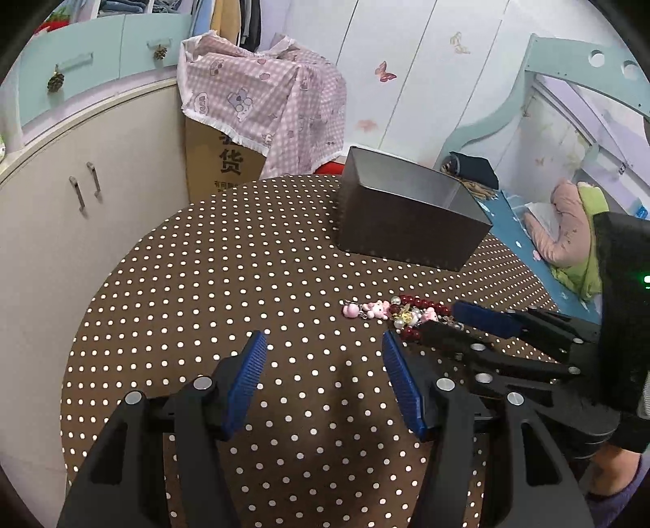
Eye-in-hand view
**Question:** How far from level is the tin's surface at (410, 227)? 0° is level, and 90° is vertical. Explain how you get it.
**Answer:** Normal (right, down, forward): (-0.02, 0.73, -0.68)
Up: (0.21, -0.67, -0.71)
Result: 90 degrees

